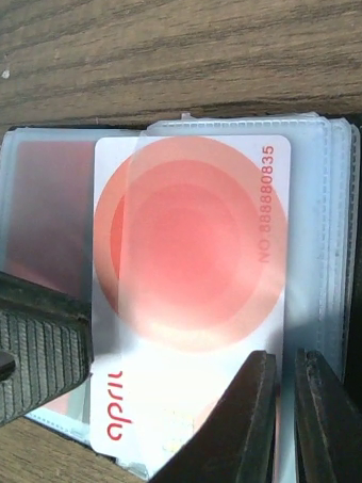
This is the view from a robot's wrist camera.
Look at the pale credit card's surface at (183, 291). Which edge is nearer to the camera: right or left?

Right

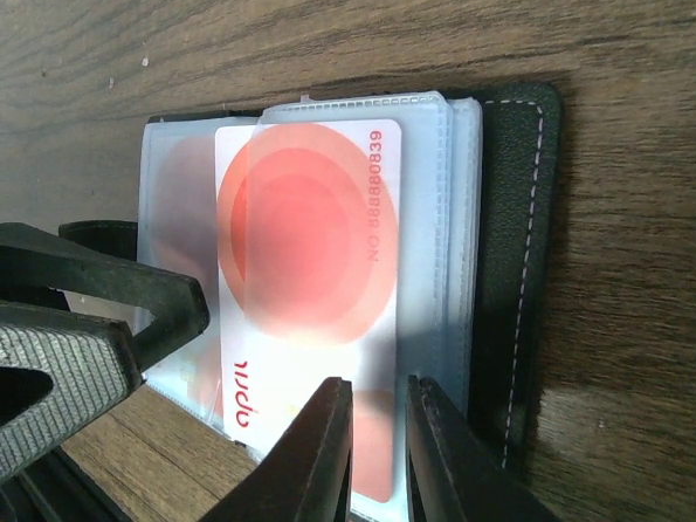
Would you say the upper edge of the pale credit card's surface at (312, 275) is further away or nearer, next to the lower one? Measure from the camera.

Nearer

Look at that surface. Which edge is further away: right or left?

Left

